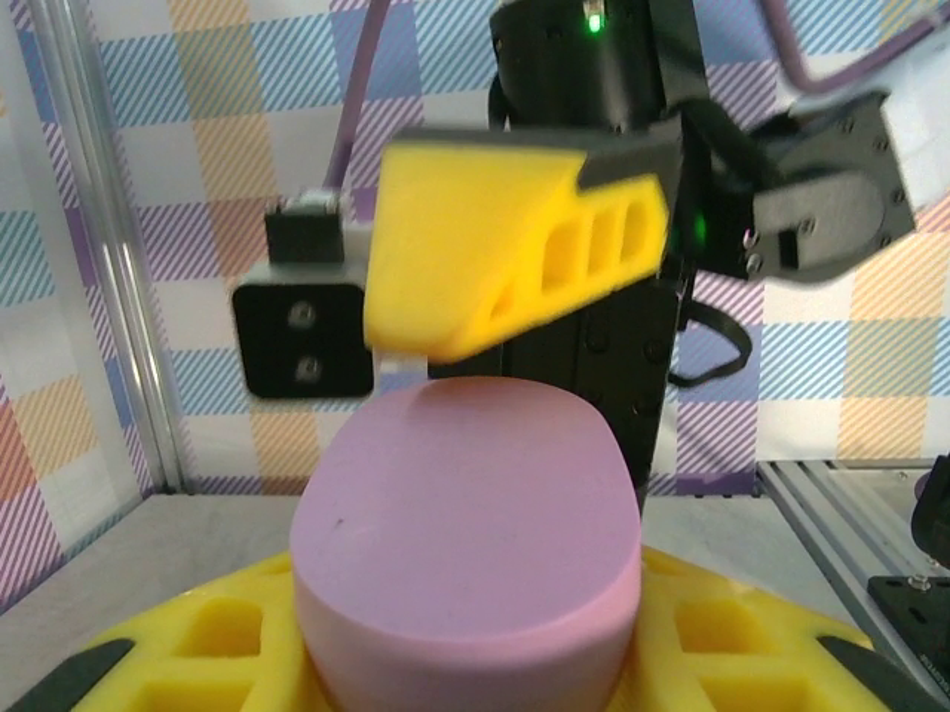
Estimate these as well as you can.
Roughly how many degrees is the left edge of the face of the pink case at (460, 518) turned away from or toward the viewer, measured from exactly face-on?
Away by 2°.

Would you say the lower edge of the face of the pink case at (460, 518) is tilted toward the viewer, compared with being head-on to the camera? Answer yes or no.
Yes.

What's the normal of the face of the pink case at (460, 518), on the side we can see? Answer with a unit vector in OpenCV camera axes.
x=-0.01, y=-0.90, z=-0.44

